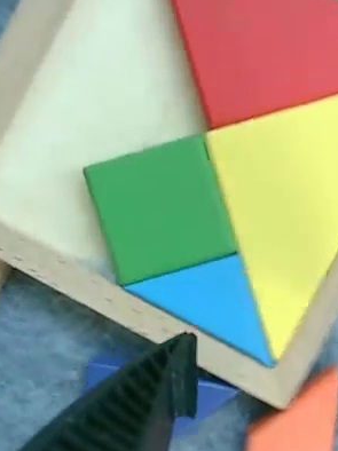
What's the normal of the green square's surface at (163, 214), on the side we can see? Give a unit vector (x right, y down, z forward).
[-0.13, -0.03, -0.99]
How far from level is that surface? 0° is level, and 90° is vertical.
3°.
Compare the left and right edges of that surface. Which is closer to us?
The right edge.
